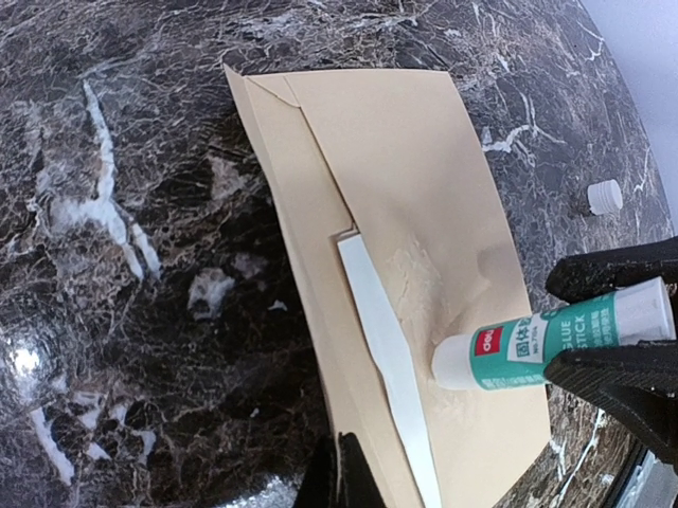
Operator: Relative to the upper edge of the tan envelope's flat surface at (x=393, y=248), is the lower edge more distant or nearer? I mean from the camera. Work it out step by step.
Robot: Normal (right, down, forward): [0.47, -0.14, -0.87]
Result: Nearer.
